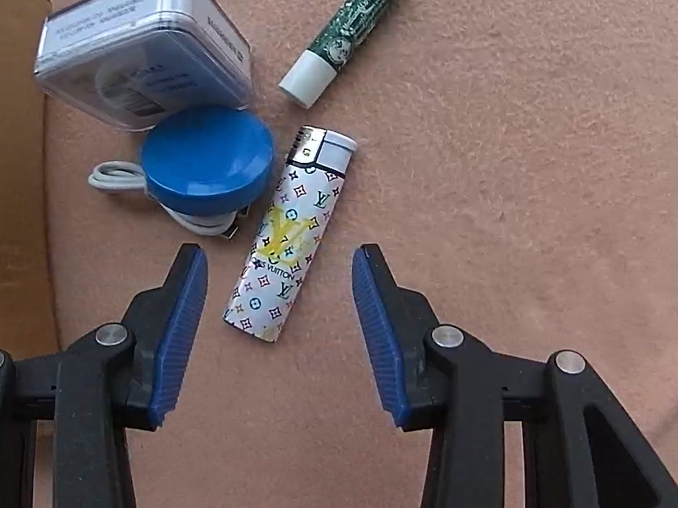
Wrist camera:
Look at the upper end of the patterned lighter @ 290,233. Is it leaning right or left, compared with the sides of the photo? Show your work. Ends: upper 331,130; lower 247,335
Result: right
